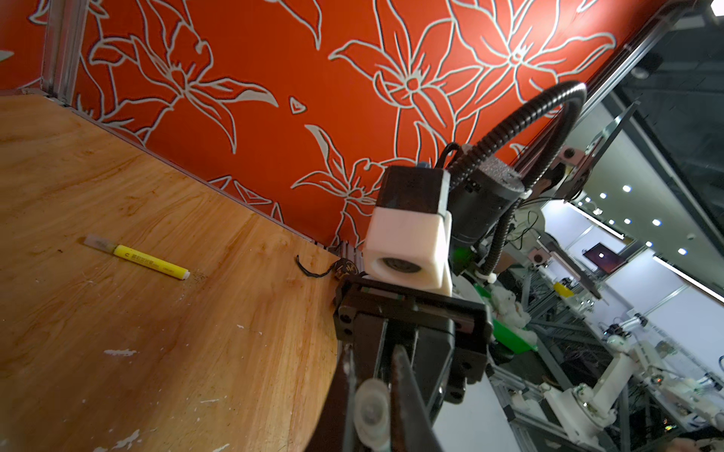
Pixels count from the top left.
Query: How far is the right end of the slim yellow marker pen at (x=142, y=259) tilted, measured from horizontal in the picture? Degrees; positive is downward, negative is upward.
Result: 20
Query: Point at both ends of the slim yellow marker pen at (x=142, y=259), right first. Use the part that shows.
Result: (x=189, y=276) and (x=85, y=237)
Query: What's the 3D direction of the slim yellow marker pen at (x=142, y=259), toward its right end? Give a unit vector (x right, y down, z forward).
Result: x=0.84, y=0.43, z=0.33
